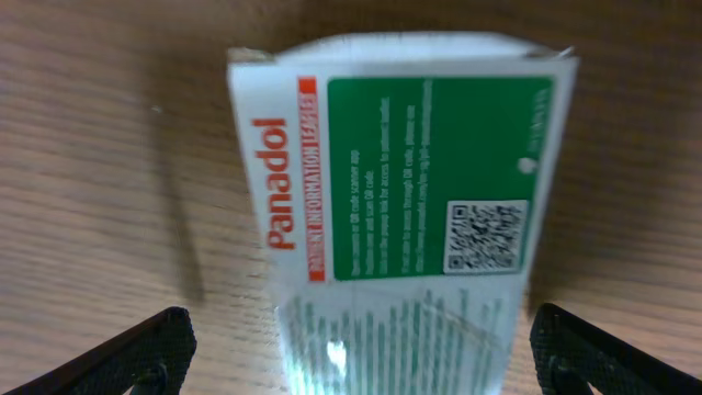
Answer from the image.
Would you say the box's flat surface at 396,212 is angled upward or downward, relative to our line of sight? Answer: Down
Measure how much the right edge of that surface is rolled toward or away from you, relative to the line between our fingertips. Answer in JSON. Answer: {"direction": "toward", "degrees": 1}
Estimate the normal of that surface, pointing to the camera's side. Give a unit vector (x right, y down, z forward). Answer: (-0.02, 0.32, -0.95)
